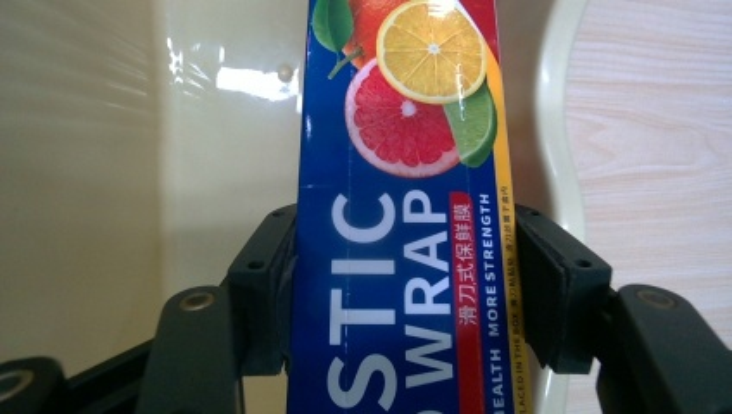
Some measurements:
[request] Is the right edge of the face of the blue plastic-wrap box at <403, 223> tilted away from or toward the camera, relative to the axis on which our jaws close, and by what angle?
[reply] away from the camera by 2°
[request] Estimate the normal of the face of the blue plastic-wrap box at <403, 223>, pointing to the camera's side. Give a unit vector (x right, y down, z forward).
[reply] [0.03, -0.18, -0.98]
